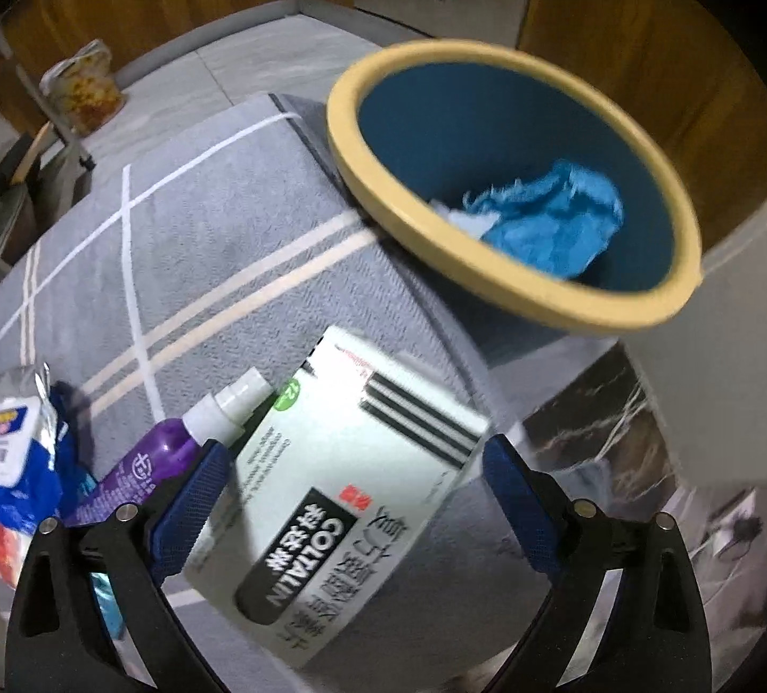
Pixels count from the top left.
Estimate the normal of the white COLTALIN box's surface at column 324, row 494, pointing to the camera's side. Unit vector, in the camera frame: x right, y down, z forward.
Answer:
x=0.02, y=-0.29, z=-0.96
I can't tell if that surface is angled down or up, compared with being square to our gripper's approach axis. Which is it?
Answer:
up
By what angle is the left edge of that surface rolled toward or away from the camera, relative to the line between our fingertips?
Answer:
4 deg away from the camera
